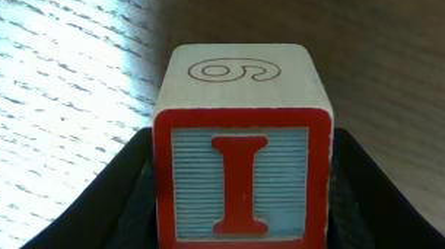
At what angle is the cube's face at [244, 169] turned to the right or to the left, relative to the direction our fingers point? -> 1° right
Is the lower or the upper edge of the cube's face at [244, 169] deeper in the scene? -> lower
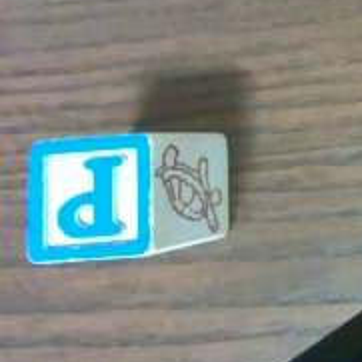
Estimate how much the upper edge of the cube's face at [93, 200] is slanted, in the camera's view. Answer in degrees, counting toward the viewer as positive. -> 4
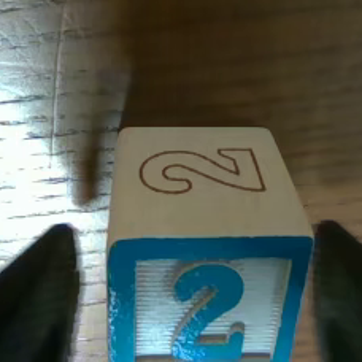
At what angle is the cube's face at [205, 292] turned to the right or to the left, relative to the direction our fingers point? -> 4° right
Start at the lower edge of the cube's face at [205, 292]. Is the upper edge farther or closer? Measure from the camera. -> closer
